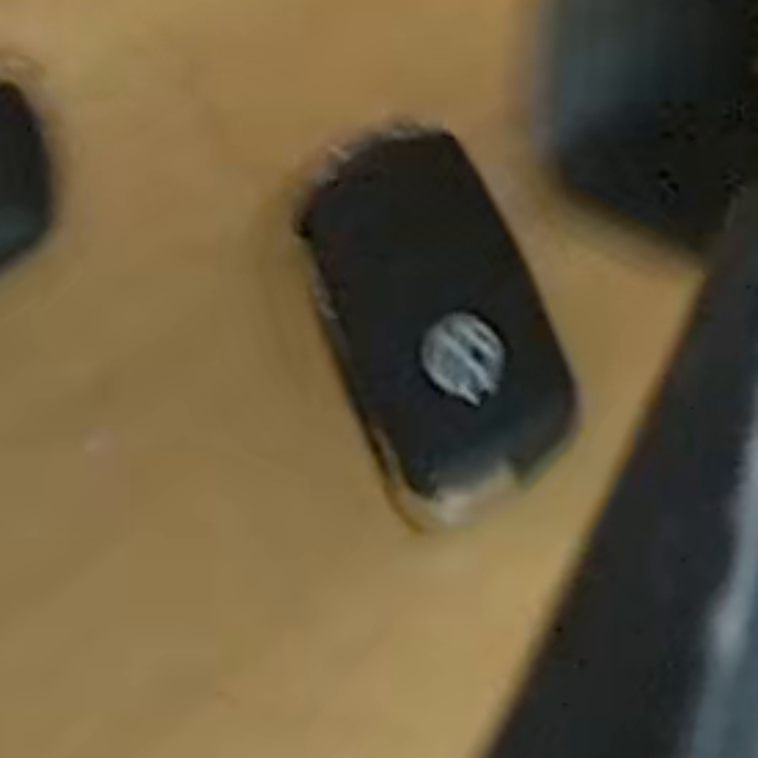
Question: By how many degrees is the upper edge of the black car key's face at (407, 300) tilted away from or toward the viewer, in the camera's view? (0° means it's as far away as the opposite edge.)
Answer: away from the viewer by 27 deg

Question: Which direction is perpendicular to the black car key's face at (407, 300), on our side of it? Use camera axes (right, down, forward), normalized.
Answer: [-0.04, -0.43, -0.90]

